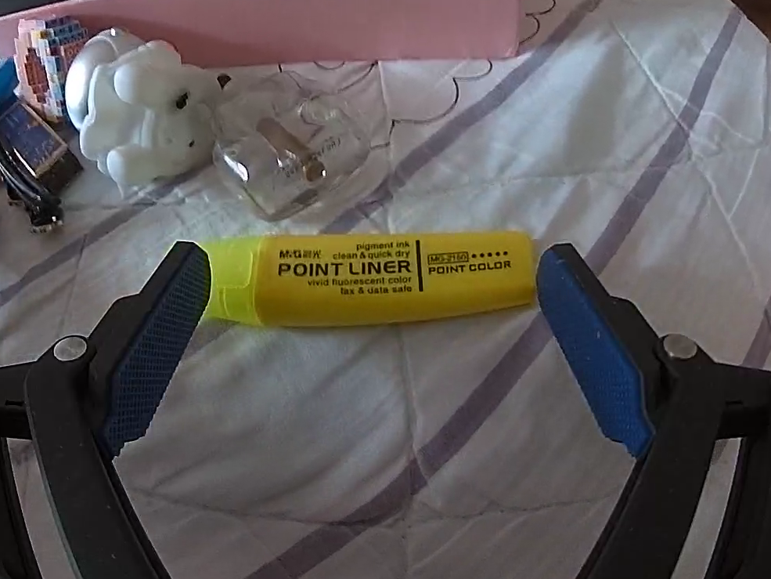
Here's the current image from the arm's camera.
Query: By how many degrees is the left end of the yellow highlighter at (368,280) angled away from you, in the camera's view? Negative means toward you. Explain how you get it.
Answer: Ends: left (200,282); right (535,265)
Axis, right to left (right, down, forward): (-1.00, 0.05, 0.07)
Result: 7
